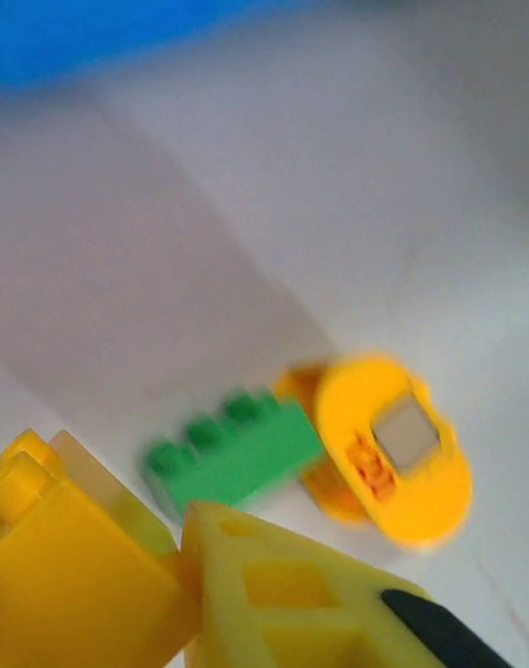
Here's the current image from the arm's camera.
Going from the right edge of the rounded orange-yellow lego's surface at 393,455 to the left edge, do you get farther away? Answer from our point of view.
No
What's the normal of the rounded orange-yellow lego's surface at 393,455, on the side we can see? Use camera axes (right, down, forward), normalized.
[0.45, -0.10, -0.89]
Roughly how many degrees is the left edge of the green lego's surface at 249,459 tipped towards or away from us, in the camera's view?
Towards by 25 deg
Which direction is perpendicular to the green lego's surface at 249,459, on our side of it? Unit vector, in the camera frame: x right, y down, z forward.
[0.45, -0.12, -0.89]
